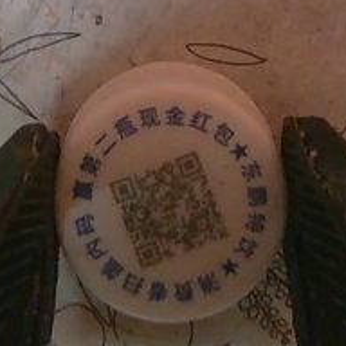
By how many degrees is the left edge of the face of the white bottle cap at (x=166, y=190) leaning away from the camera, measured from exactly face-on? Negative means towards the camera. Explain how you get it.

Normal (right, down, forward): x=0.02, y=0.32, z=-0.95
Result: 0

